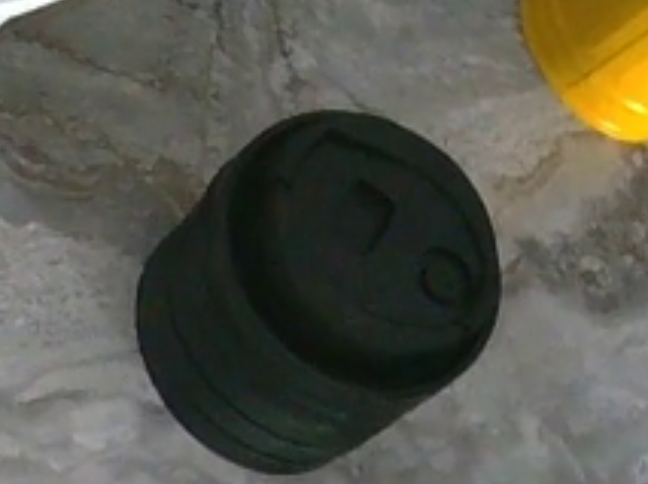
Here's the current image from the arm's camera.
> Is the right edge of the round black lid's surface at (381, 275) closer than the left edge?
No.
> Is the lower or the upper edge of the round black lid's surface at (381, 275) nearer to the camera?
Lower.
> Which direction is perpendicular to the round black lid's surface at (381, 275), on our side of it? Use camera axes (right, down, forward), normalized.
[0.49, -0.39, -0.78]
